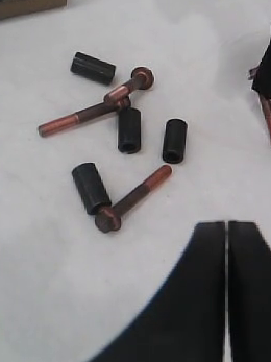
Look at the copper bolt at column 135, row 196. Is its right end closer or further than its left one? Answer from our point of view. further
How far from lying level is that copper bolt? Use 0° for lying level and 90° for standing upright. 9°
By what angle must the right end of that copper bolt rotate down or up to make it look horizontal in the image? turn it 40° down
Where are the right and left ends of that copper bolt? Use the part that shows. column 171, row 167 and column 98, row 227
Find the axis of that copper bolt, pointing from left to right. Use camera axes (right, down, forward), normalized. [0.62, -0.50, 0.61]
